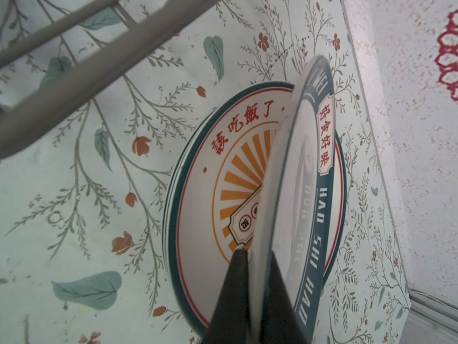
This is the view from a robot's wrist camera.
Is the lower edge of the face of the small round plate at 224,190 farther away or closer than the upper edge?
farther away

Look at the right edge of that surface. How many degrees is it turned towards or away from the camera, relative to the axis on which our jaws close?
away by 41 degrees

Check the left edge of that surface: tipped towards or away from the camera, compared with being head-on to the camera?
towards

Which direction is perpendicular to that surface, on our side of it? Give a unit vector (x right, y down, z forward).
(0.58, 0.13, -0.81)

